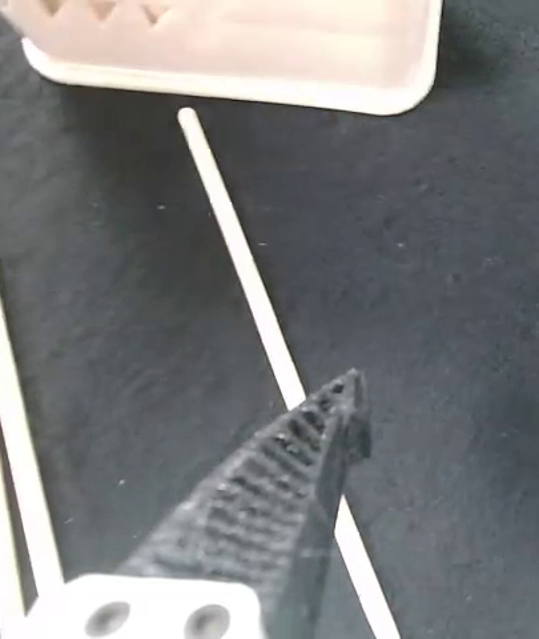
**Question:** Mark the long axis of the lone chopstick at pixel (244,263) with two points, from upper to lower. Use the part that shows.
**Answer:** (185,107) and (298,405)

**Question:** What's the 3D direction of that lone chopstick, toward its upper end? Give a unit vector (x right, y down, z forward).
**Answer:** x=-0.33, y=-0.89, z=0.31

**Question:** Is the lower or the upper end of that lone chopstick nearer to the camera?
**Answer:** the lower end

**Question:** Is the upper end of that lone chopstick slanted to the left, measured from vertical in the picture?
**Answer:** yes

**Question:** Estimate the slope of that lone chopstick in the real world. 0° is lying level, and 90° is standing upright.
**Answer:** 0 degrees

